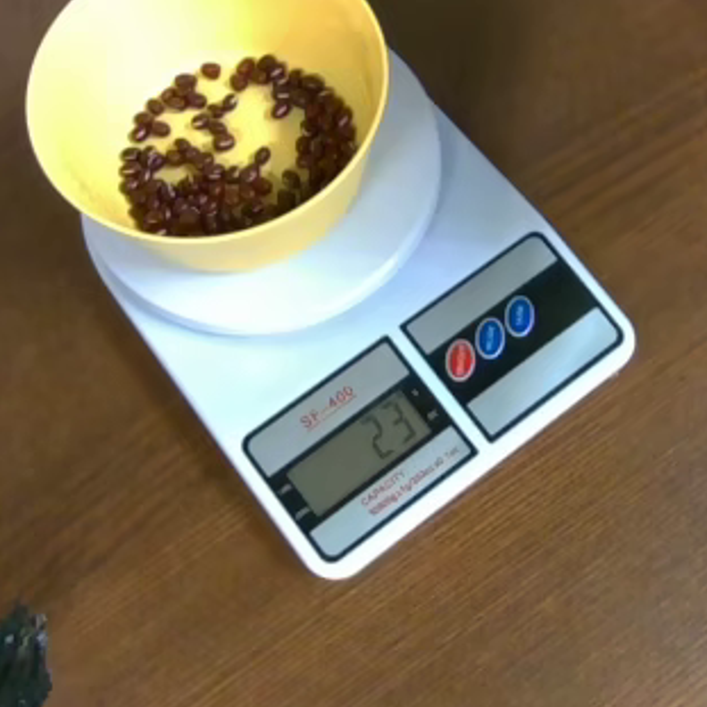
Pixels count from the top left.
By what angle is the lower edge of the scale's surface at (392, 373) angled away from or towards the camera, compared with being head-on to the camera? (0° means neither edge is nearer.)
15 degrees towards the camera
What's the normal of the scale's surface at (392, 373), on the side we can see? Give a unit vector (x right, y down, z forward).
(-0.03, -0.28, -0.96)
